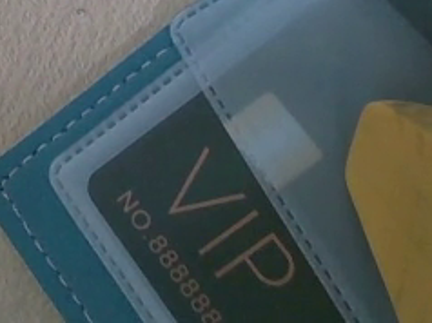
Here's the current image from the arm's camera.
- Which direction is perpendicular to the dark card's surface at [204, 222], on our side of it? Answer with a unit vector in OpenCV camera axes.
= [-0.07, 0.21, -0.97]
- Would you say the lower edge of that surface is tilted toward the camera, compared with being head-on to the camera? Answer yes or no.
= no
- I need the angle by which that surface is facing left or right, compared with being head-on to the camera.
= left by 6°
